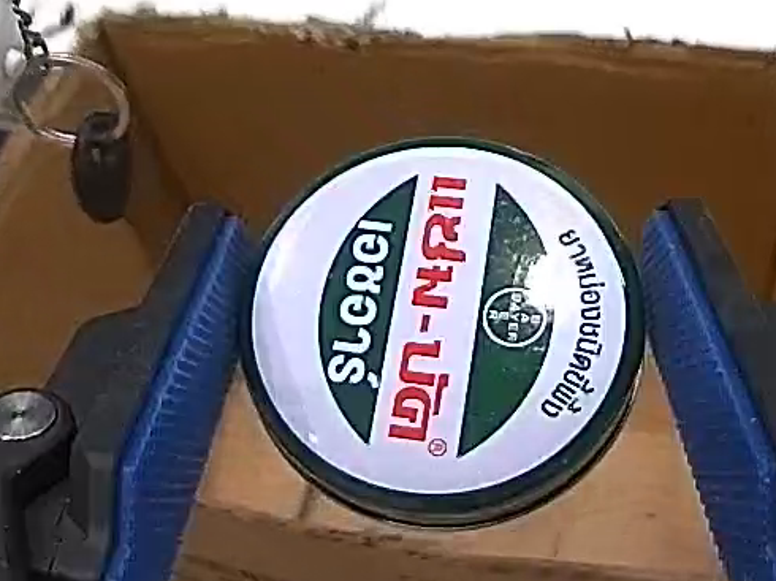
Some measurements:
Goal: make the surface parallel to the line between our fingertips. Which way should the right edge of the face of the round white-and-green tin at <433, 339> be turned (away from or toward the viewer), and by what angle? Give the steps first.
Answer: Normal (right, down, forward): x=-0.11, y=-0.33, z=-0.94
Line between the fingertips: x=1.00, y=0.01, z=-0.05
Result: turn it away from the viewer by 4°
